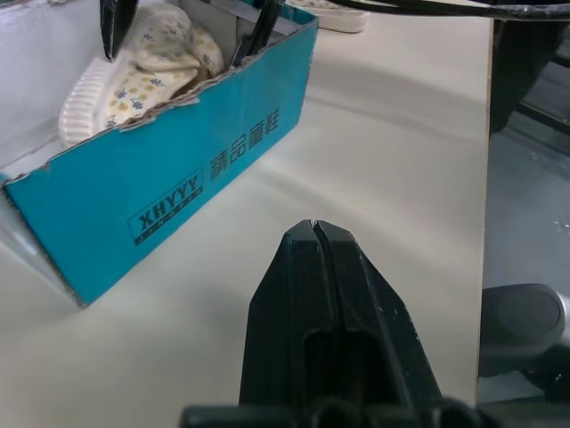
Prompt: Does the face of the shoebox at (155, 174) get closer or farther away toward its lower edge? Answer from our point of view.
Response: farther away

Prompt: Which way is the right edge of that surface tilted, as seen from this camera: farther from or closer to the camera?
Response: farther

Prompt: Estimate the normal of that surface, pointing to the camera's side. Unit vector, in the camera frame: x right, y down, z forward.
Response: (0.84, 0.48, -0.26)

